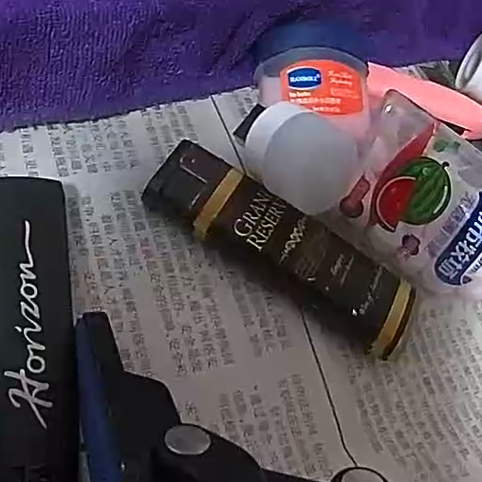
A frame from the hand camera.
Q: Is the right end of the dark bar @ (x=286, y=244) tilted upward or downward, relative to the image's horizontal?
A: Down
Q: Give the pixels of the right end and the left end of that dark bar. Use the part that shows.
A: (x=410, y=328) and (x=159, y=164)
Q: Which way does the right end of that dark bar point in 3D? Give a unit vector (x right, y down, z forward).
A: x=0.84, y=0.54, z=0.03
